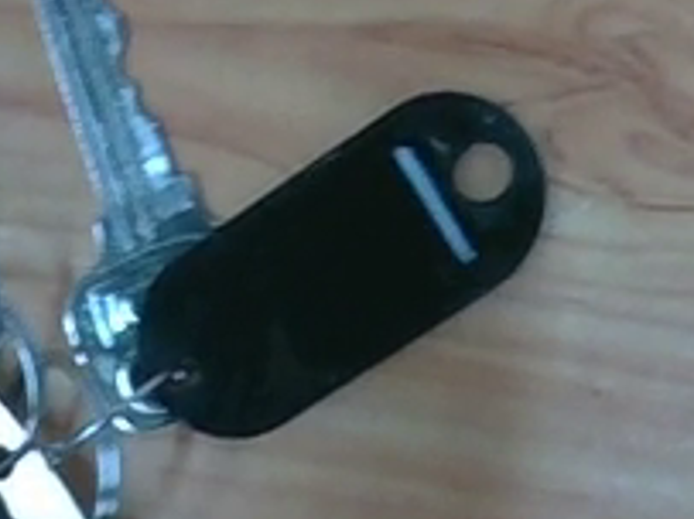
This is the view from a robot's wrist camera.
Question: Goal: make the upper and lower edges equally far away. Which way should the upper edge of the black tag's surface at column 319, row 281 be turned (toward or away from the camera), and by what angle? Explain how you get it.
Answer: Normal (right, down, forward): x=0.01, y=-0.02, z=-1.00
Result: 0 deg.

